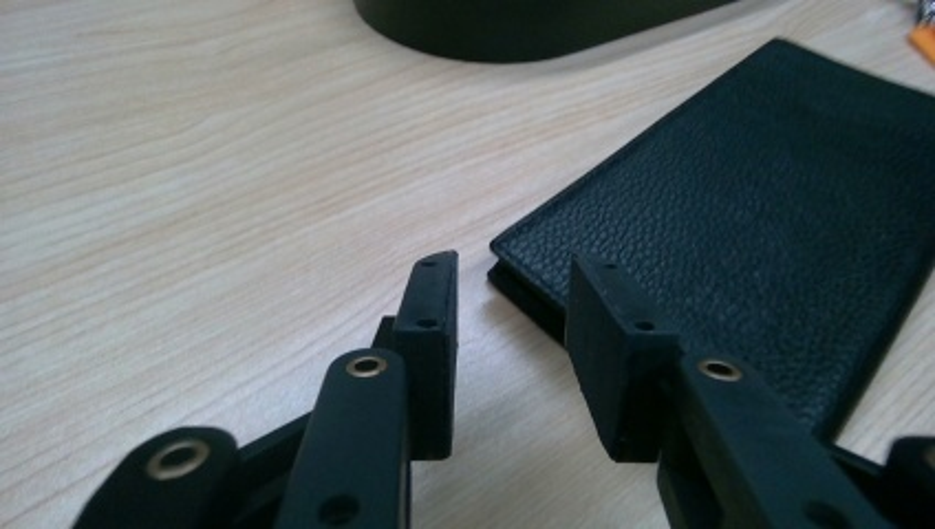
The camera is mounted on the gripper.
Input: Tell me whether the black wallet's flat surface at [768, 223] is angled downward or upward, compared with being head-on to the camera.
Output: up
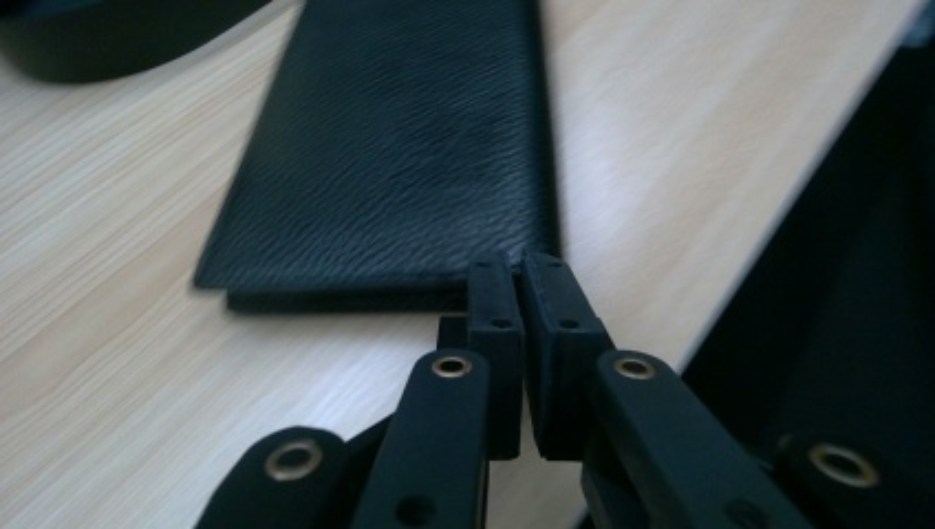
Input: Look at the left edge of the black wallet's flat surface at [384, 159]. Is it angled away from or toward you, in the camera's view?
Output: away
